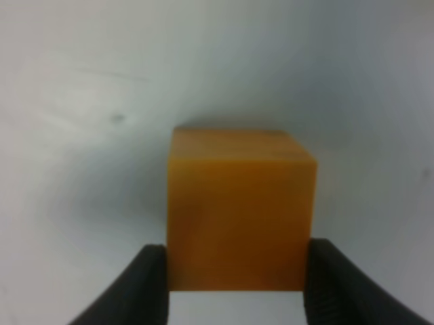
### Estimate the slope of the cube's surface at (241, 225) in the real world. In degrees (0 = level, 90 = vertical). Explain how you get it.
Normal (right, down, forward): (0.09, 0.24, -0.97)
Up: (0.08, 0.25, -0.97)
Result: 1°.

